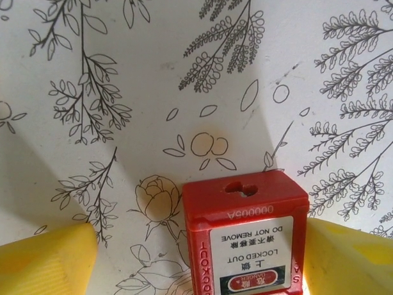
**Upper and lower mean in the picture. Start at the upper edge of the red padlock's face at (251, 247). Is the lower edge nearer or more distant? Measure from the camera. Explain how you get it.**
Normal (right, down, forward): [0.15, 0.32, -0.94]
Result: More distant

